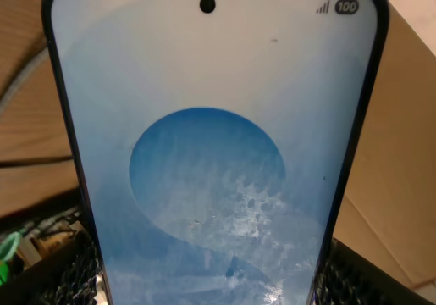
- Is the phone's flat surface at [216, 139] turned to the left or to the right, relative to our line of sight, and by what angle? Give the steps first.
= Normal (right, down, forward): [-0.04, 0.39, -0.92]
Result: 3° to the left.
